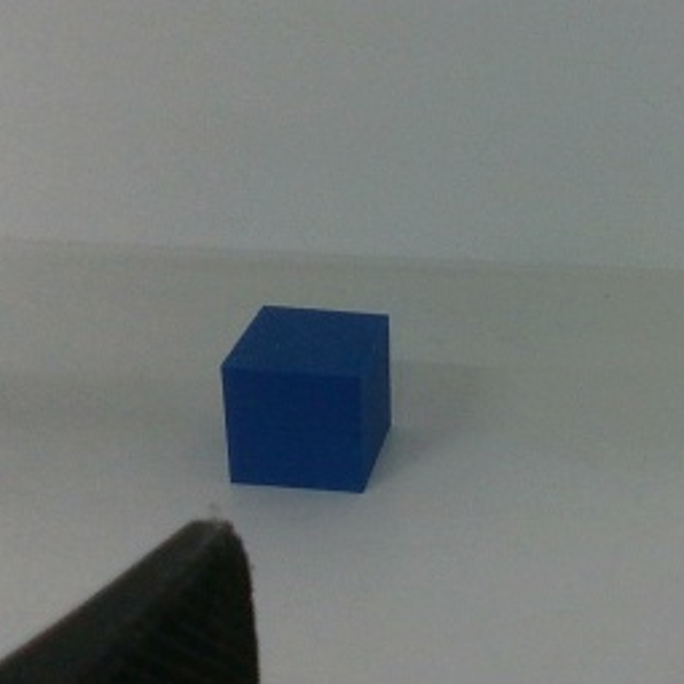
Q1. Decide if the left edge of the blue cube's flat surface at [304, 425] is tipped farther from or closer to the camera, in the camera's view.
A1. Farther

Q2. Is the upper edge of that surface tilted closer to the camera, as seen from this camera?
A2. Yes

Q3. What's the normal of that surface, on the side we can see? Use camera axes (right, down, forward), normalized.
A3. x=-0.18, y=0.47, z=-0.86

